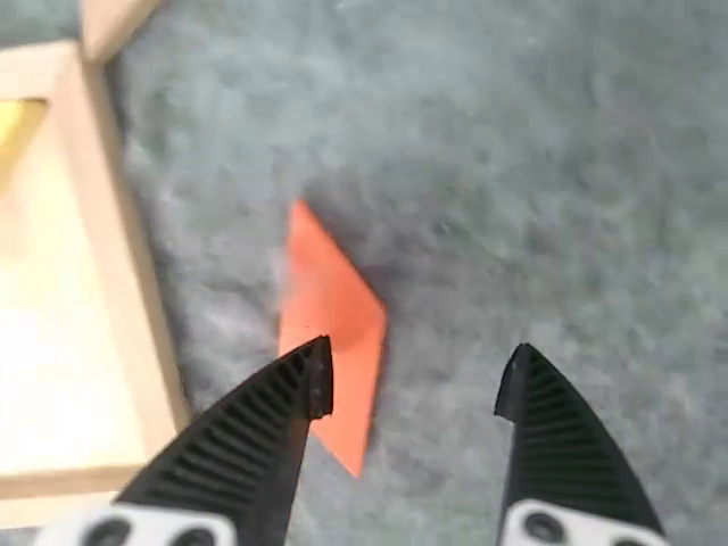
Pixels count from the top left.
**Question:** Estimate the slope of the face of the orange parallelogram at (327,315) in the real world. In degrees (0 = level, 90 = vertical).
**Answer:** 5 deg.

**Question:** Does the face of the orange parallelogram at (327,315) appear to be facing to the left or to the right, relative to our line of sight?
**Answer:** Left.

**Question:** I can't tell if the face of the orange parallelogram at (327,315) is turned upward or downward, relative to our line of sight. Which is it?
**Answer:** Down.

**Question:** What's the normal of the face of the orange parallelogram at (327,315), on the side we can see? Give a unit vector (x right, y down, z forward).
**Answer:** x=-0.10, y=0.29, z=-0.95

